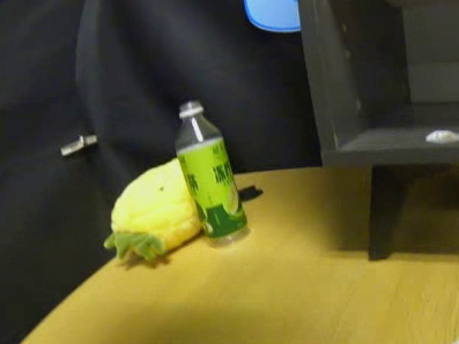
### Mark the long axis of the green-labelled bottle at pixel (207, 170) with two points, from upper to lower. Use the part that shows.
(189, 100) and (231, 239)

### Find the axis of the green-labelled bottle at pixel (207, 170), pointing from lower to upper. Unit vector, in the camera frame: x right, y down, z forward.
x=-0.29, y=-0.96, z=-0.04

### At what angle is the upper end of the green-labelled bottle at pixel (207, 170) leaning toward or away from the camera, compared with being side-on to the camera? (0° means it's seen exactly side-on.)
1° toward the camera

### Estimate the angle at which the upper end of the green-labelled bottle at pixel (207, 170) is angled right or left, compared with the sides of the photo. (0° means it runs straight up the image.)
17° left

